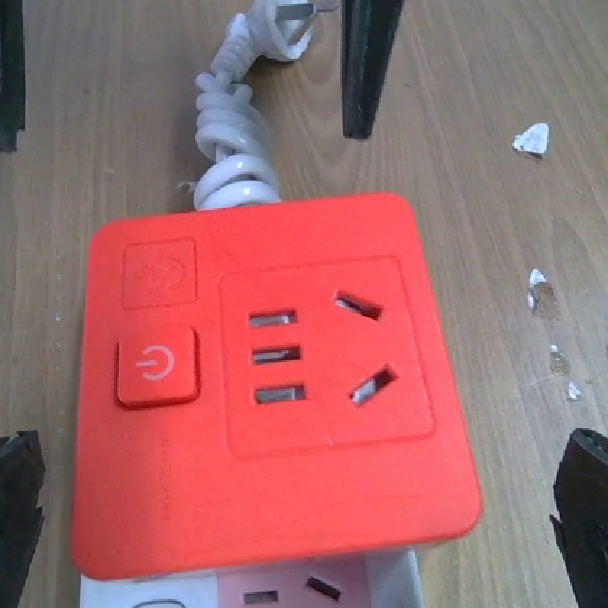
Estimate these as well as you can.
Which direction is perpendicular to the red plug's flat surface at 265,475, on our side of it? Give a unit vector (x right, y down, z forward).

x=-0.02, y=-0.41, z=-0.91

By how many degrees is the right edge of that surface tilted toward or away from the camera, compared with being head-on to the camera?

Toward the camera by 5°.

